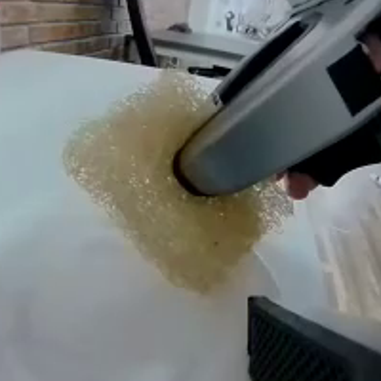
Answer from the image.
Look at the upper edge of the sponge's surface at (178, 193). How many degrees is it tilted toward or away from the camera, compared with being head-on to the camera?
3 degrees away
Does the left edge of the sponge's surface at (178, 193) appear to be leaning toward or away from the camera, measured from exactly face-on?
toward
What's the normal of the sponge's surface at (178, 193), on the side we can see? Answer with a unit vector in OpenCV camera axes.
x=0.42, y=-0.06, z=-0.91
